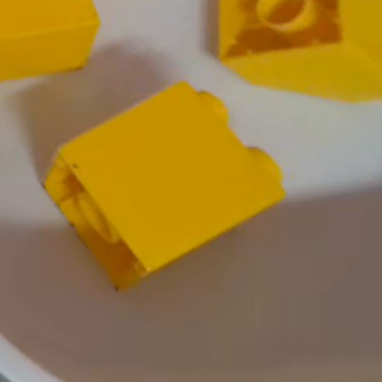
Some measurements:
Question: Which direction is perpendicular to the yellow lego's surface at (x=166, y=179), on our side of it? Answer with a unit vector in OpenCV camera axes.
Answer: x=0.28, y=-0.26, z=-0.92

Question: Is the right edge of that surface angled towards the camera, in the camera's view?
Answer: no

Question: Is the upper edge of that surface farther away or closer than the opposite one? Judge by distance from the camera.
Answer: farther away

